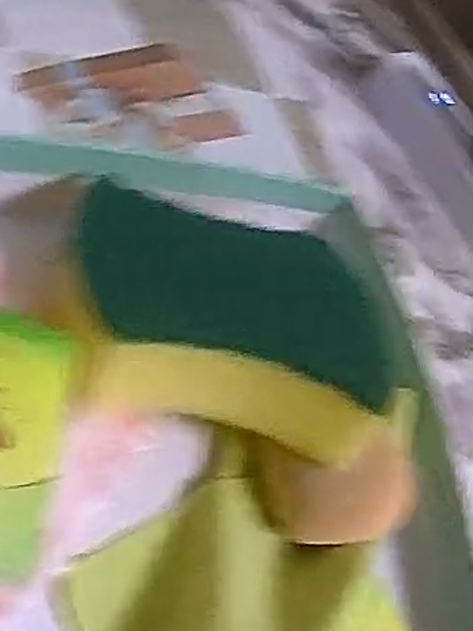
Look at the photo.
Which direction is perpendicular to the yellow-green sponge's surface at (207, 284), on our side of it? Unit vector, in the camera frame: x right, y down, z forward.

(0.36, -0.73, -0.59)

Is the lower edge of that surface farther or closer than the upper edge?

closer

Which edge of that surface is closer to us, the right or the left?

left

